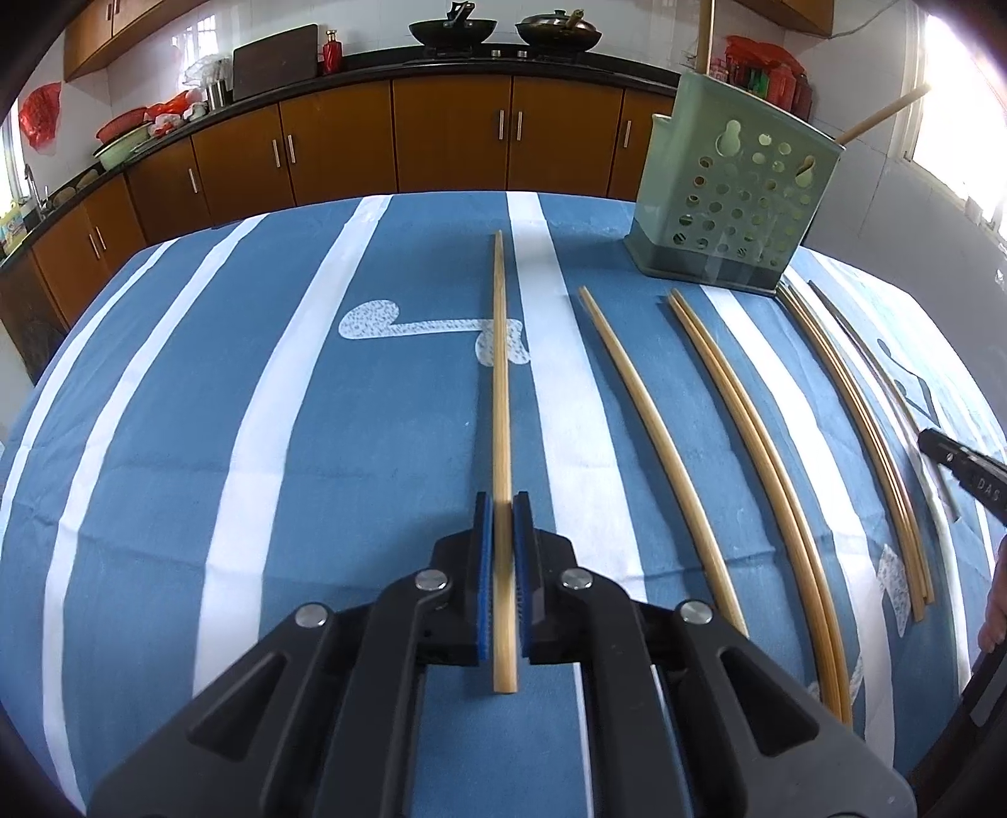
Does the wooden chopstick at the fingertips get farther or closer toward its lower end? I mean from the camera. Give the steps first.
Ends: lower (x=505, y=693); upper (x=498, y=231)
Axis, upper to lower (right, down, forward): (0.01, 0.77, -0.63)
Result: Closer
